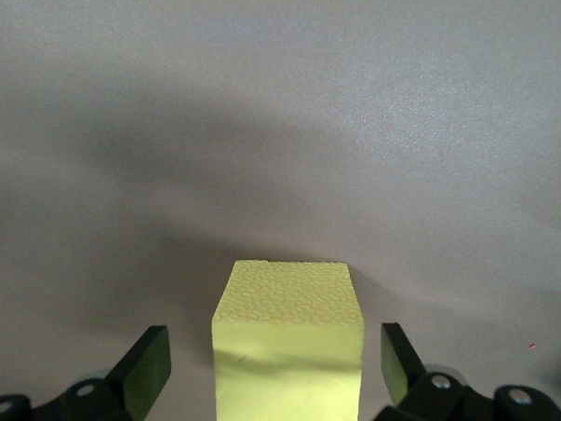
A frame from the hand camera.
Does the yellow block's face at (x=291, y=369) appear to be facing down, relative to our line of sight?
Yes

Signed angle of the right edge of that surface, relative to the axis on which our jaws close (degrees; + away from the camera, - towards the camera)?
-1

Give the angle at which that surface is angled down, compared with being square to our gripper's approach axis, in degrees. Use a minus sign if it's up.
4

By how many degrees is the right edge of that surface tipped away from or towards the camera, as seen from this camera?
Towards by 2°

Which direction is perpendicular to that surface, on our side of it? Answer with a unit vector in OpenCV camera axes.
x=-0.06, y=0.21, z=-0.98

